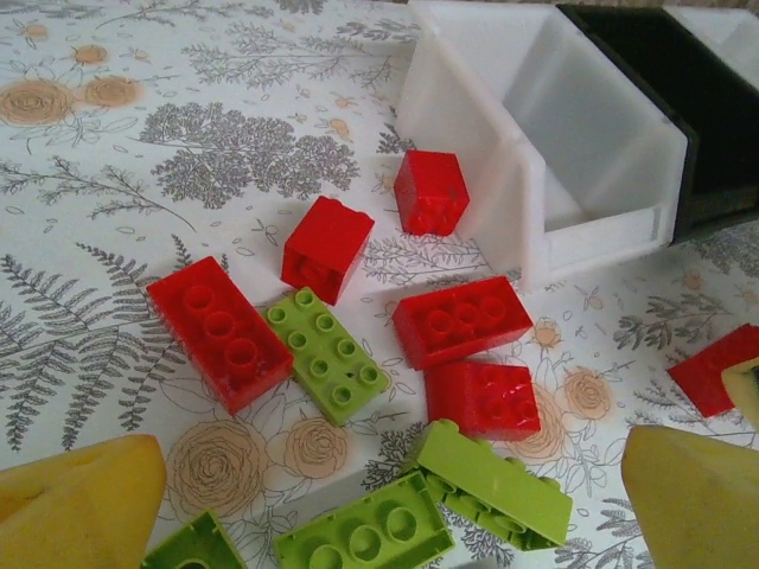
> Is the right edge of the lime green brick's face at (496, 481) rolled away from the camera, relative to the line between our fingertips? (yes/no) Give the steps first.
Normal (right, down, forward): (0.22, -0.52, -0.83)
Line between the fingertips: (1.00, -0.02, -0.02)
Result: Yes.
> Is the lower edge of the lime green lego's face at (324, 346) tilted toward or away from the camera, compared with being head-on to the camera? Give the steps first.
Normal (right, down, forward): (0.22, -0.52, -0.83)
Result: Toward the camera.
